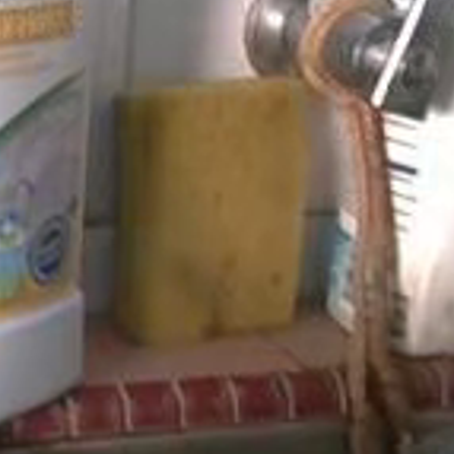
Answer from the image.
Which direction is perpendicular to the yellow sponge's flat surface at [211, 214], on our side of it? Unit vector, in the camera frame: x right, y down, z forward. [0.45, 0.23, -0.86]
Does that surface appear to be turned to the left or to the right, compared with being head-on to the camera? Right
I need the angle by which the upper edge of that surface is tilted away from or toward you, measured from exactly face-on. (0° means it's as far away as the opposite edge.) Toward by 14°
